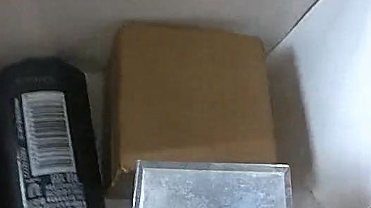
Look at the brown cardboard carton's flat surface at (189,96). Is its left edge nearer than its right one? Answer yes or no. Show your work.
Normal (right, down, forward): (0.31, -0.38, -0.87)
Result: Yes.
